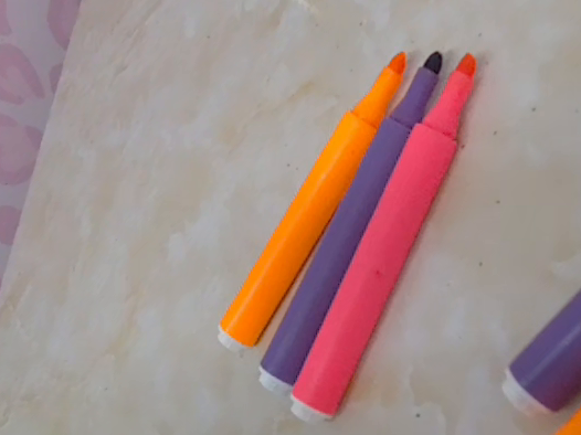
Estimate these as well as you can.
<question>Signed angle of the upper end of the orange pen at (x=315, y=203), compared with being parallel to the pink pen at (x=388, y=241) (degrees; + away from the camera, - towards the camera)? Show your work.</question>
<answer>Ends: upper (x=403, y=54); lower (x=229, y=348)
Axis, lower to upper (right, down, forward): (0.52, -0.83, -0.18)
Other ends: upper (x=474, y=56); lower (x=305, y=420)
Other axis, lower to upper: (0.44, -0.90, -0.02)
Result: -9</answer>
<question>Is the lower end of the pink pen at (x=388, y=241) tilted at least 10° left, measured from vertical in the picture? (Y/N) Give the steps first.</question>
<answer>Ends: lower (x=305, y=420); upper (x=474, y=56)
Result: Y</answer>
